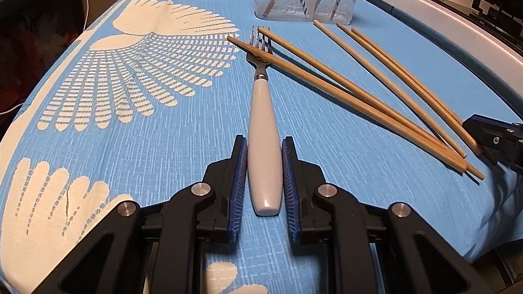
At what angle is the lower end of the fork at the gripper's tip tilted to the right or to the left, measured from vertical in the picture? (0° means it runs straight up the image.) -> to the right by 3 degrees
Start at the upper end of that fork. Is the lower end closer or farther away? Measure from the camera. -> closer
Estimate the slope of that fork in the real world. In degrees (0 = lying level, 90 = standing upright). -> 3 degrees
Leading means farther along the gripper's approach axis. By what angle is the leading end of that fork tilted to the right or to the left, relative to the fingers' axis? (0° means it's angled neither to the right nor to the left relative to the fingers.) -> to the left by 2 degrees
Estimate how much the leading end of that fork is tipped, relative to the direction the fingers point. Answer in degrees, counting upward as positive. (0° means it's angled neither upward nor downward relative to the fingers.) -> 16
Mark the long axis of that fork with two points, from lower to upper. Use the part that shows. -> (266, 215) and (259, 52)
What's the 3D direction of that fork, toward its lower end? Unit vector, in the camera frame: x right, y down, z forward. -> x=0.03, y=0.72, z=-0.69
